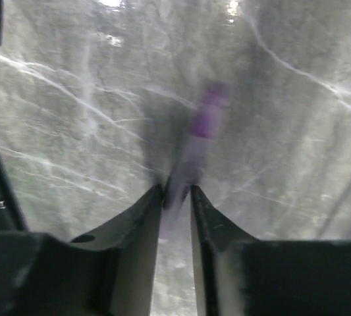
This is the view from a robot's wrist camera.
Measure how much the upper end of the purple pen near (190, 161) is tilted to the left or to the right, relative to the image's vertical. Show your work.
Ends: upper (221, 81); lower (158, 240)
Result: 22° right
